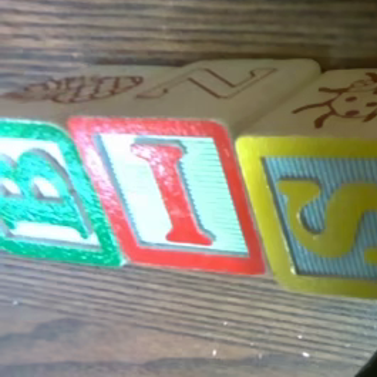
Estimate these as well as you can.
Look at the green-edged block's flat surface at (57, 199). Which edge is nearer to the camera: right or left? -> Right.
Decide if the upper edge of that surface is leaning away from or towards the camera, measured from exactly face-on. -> Towards.
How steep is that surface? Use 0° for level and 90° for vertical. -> 2 degrees.
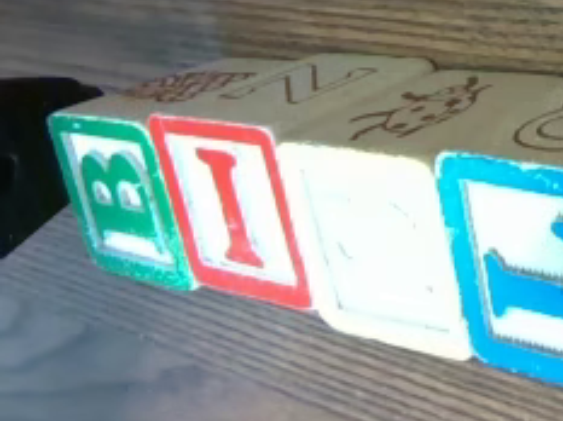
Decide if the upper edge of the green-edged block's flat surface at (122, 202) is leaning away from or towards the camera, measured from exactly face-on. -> Towards.
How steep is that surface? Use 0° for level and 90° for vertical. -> 1 degree.
